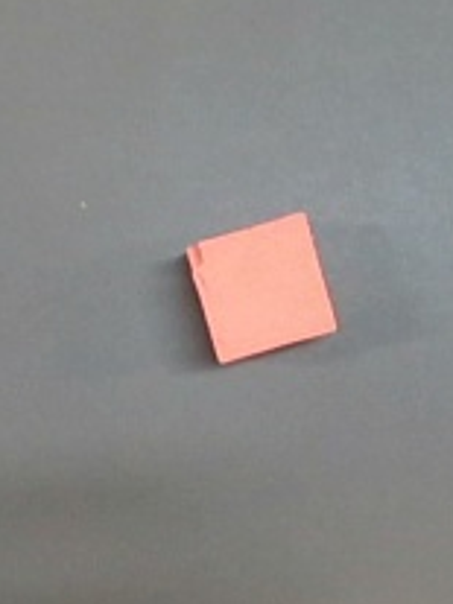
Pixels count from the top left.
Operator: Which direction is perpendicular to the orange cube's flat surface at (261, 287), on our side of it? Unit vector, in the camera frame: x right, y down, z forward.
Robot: x=0.01, y=-0.03, z=-1.00
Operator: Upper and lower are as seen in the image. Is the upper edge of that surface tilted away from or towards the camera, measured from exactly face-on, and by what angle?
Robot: away by 2 degrees
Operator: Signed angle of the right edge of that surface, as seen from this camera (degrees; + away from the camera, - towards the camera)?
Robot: 2
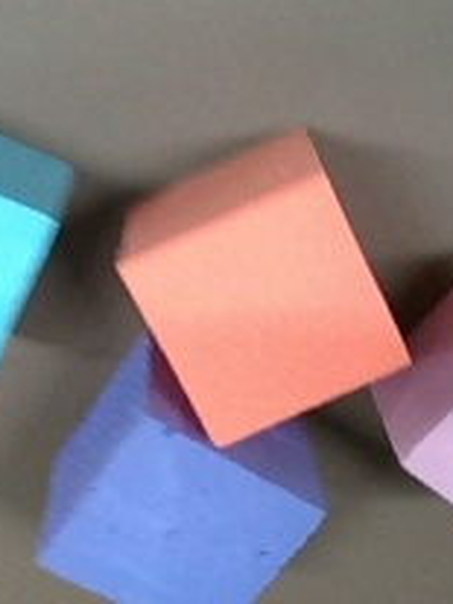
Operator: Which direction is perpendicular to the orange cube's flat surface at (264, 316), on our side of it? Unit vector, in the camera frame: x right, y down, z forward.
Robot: x=0.03, y=0.35, z=-0.93
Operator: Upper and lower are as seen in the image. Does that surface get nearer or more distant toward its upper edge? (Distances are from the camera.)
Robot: nearer
